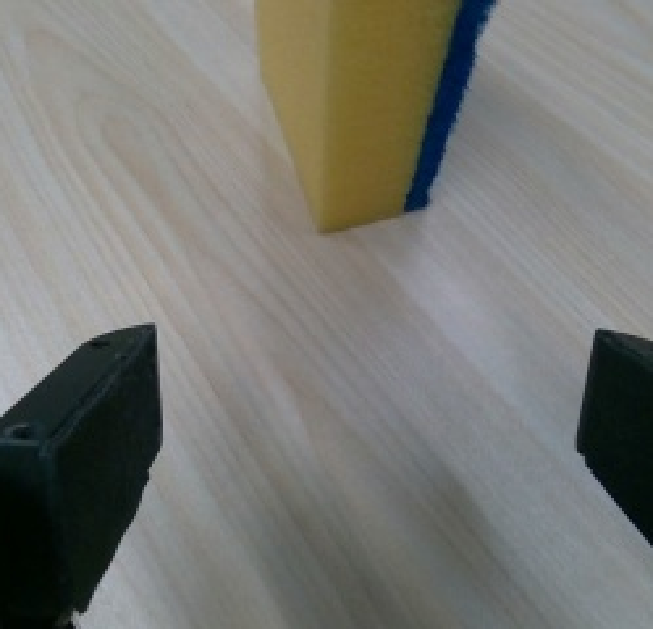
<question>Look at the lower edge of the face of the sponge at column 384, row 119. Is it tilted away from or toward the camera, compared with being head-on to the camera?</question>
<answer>away from the camera</answer>
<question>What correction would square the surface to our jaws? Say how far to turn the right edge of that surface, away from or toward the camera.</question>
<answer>turn it toward the camera by 14 degrees</answer>
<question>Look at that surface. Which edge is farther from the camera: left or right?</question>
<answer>the right edge</answer>
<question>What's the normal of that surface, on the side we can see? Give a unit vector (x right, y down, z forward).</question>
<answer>[0.25, 0.87, -0.43]</answer>
